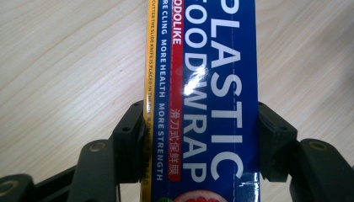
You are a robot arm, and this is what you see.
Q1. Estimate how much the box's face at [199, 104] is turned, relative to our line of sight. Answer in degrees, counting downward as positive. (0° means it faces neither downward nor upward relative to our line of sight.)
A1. -8

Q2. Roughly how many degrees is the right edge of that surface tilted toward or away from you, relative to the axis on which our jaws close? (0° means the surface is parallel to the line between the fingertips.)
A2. 4 degrees away from me

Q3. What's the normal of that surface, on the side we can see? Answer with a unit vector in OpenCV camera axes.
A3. (0.06, -0.15, -0.99)

